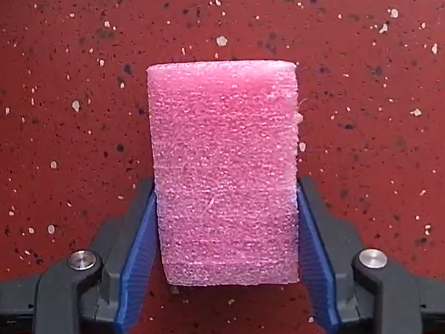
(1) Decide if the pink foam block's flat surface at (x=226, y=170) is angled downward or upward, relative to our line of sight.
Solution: Downward
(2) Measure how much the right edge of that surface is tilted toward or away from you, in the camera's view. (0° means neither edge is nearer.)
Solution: Toward me by 3°
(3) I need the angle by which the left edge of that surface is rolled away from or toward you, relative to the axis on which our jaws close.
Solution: Away from me by 3°
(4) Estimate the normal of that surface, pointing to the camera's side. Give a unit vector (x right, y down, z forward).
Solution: [-0.06, 0.14, -0.99]
